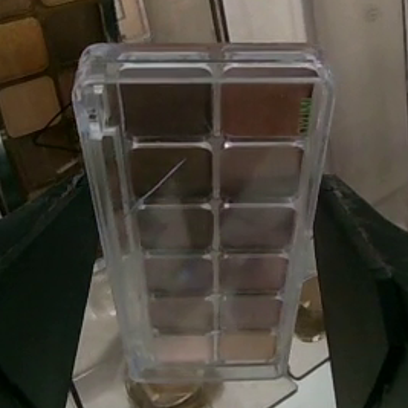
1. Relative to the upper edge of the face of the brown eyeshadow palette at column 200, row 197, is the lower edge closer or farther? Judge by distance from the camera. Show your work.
Normal (right, down, forward): (-0.02, 0.68, -0.73)
Result: farther
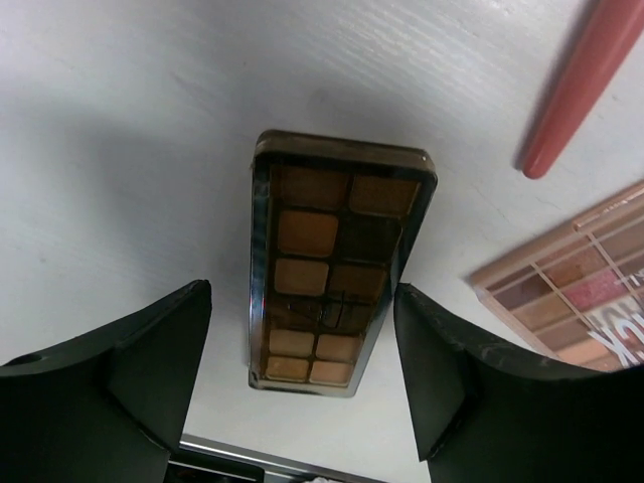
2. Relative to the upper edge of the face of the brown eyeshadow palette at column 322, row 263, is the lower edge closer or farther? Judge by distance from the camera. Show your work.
Normal (right, down, forward): (-0.03, 0.67, -0.74)
Result: farther
